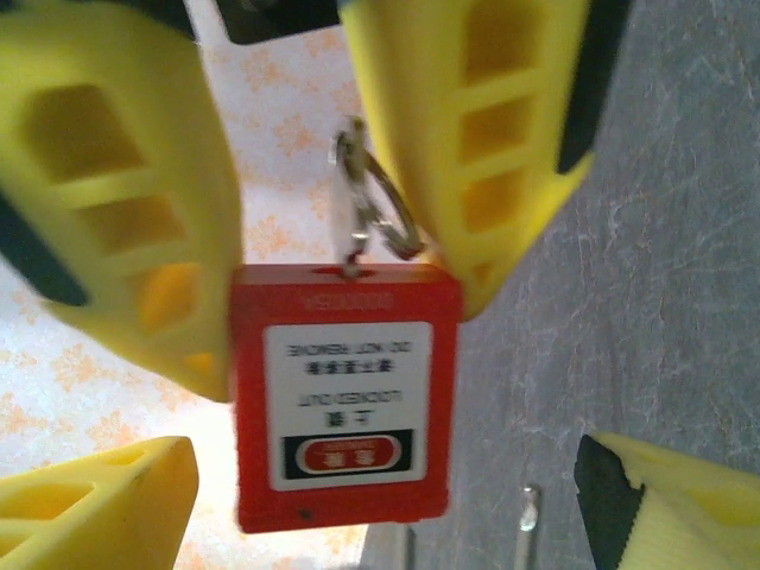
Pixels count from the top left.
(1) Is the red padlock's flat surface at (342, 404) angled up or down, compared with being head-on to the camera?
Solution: Down.
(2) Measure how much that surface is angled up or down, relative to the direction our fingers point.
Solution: Up by 13°.
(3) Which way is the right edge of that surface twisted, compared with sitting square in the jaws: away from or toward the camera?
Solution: Away.
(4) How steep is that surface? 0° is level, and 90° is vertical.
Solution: 89°.
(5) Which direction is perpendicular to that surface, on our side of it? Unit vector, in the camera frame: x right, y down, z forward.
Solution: [0.17, 0.22, -0.96]
